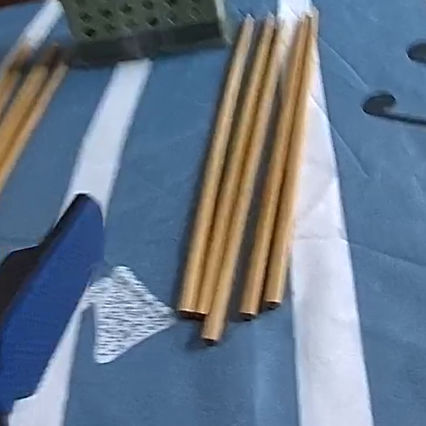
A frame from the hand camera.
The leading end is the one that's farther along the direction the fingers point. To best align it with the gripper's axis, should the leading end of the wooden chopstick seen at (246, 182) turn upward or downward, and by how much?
Turn it 19° down
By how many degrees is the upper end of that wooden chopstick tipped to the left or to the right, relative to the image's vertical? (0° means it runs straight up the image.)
12° right
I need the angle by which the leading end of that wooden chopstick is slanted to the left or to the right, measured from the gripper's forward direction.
6° right
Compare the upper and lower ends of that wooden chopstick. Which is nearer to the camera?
Lower
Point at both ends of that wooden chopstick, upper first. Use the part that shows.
(281, 21) and (212, 342)
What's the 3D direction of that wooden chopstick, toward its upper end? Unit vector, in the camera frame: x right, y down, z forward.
[0.21, -0.77, 0.60]
